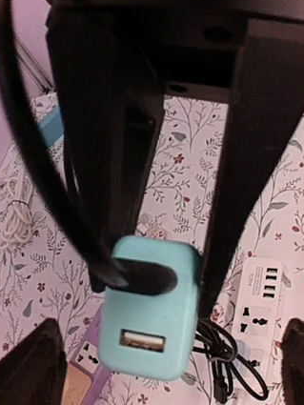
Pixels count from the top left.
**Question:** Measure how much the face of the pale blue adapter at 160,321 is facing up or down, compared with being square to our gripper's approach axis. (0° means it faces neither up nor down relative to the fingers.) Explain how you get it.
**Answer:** Normal (right, down, forward): x=-0.17, y=-0.08, z=-0.98
Fingers: x=0.06, y=-0.50, z=0.86
Result: up by 35 degrees

